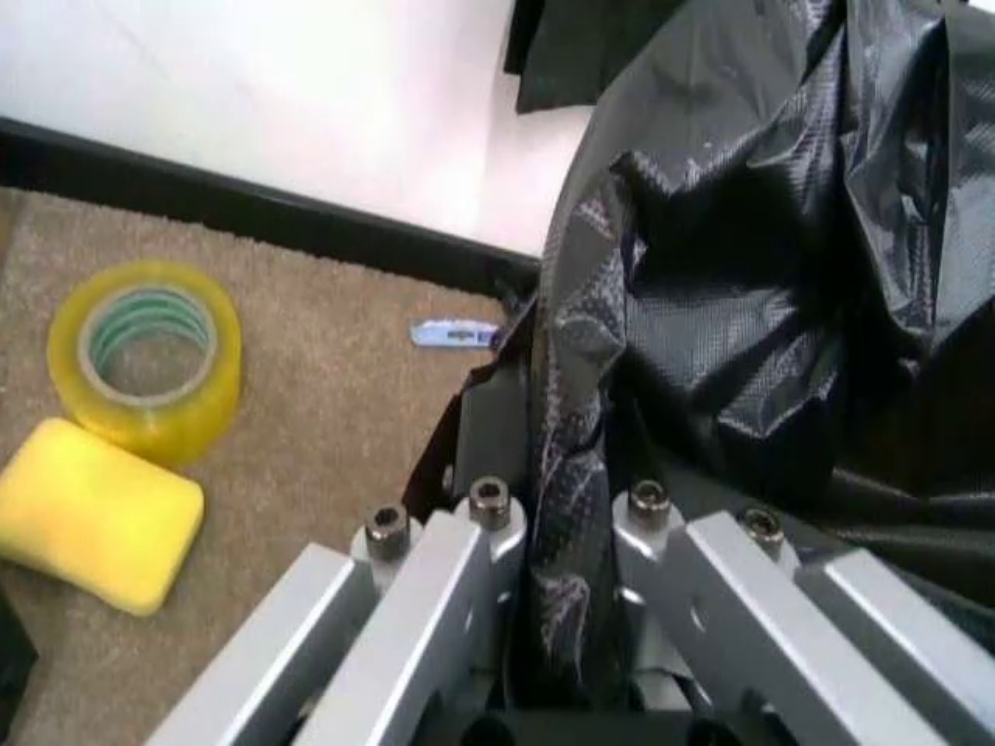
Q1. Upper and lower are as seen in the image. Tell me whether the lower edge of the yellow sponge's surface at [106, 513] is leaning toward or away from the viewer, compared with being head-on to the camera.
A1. toward

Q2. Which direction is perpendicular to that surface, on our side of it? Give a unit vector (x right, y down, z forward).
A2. x=0.40, y=-0.49, z=-0.77

